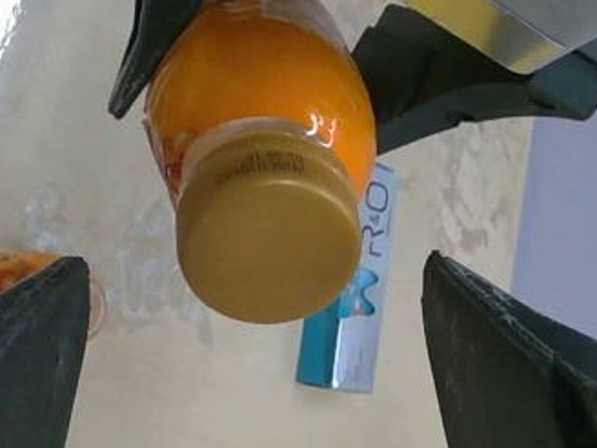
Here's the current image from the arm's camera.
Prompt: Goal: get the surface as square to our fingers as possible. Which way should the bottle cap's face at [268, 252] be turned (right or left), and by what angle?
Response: Turn it 4 degrees left

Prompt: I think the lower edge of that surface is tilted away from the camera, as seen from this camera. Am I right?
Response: Yes

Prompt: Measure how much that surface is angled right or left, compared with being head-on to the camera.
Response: 5 degrees right

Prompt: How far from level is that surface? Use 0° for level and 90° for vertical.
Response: 47 degrees

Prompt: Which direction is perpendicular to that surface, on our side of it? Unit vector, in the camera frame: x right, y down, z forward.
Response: [0.11, 0.55, -0.83]

